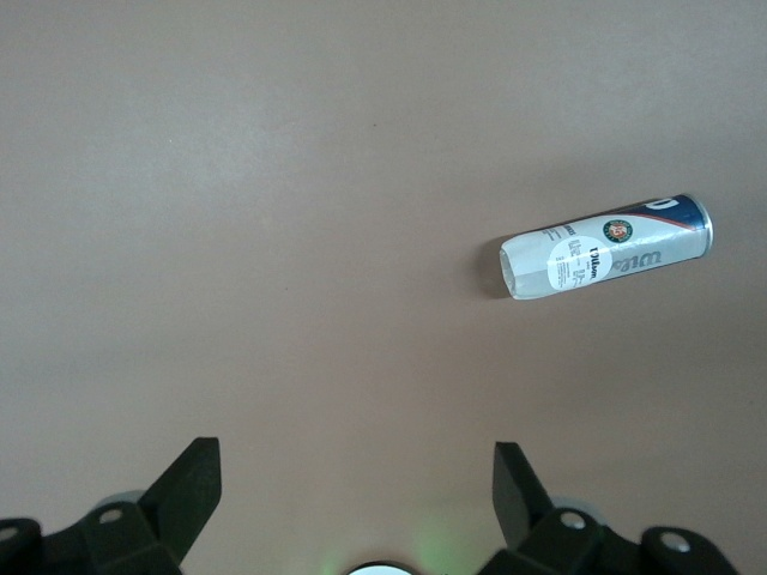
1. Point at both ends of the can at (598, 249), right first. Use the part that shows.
(711, 221) and (502, 272)
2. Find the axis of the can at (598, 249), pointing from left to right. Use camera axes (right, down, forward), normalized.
x=0.97, y=-0.24, z=-0.07
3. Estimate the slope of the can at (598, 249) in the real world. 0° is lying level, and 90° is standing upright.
0 deg.
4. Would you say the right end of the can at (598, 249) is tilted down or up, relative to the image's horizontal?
Up.
